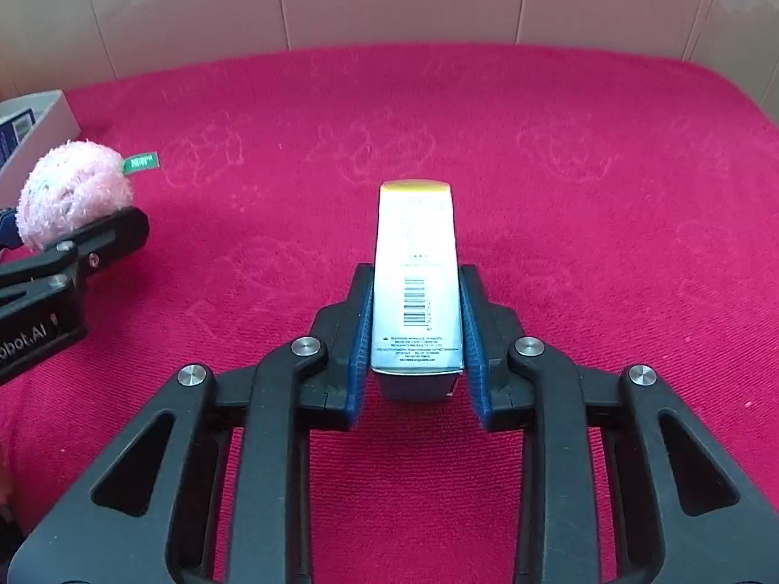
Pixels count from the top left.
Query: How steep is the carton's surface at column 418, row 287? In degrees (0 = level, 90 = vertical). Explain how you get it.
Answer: Normal (right, down, forward): x=-0.08, y=-0.44, z=-0.89
Up: x=-0.05, y=-0.46, z=-0.89
Result: 2°.
